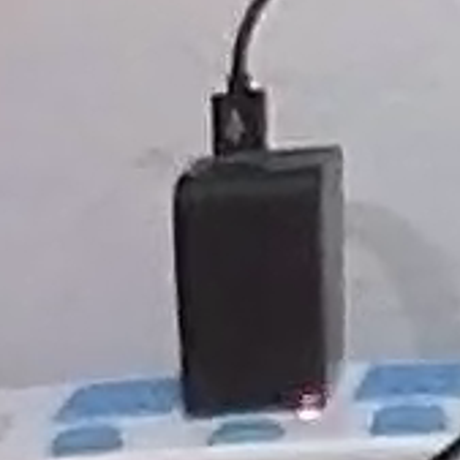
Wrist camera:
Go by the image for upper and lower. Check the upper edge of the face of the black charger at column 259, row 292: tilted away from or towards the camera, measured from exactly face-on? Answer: towards
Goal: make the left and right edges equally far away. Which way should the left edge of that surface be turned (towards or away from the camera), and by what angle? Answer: turn it towards the camera by 6 degrees
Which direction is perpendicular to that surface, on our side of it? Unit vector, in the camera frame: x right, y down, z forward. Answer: x=-0.12, y=0.21, z=-0.97
